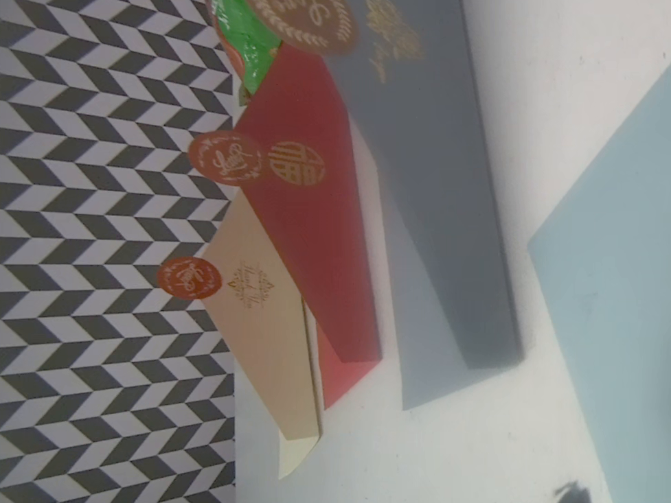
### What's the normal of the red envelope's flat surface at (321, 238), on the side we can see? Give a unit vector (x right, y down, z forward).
[0.33, -0.39, -0.86]

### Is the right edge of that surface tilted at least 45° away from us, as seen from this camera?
No

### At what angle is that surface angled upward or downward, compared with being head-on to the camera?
Upward by 25°

